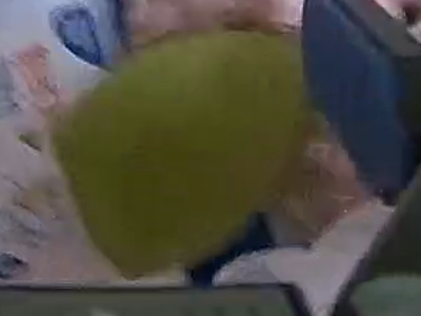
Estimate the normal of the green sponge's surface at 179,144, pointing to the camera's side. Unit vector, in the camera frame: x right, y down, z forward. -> x=0.02, y=-0.18, z=-0.98
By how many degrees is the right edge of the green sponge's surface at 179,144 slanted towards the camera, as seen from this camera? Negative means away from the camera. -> 0
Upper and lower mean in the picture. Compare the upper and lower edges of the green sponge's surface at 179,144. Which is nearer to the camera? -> Lower
